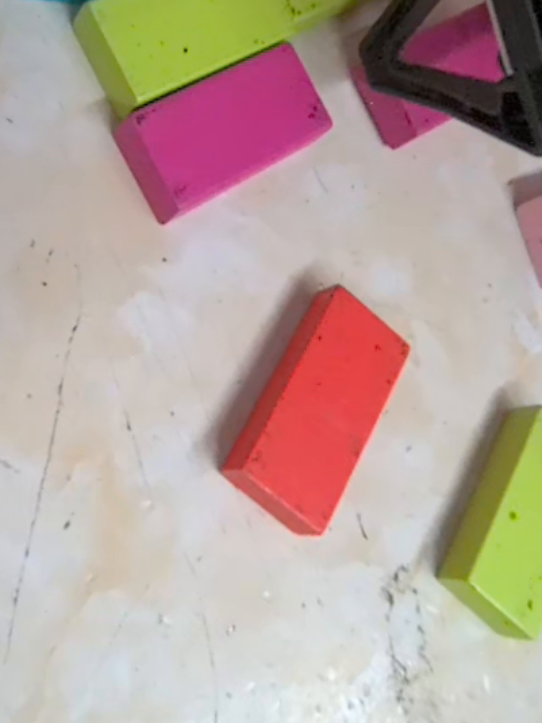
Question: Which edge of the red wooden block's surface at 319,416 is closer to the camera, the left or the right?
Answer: Left

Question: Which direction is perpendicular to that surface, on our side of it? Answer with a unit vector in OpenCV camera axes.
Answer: (0.48, -0.13, -0.87)

